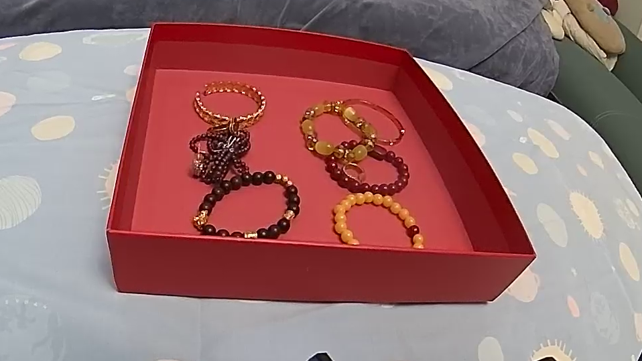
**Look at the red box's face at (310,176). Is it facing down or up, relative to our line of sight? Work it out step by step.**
Normal (right, down, forward): (0.26, -0.72, -0.64)
Result: up

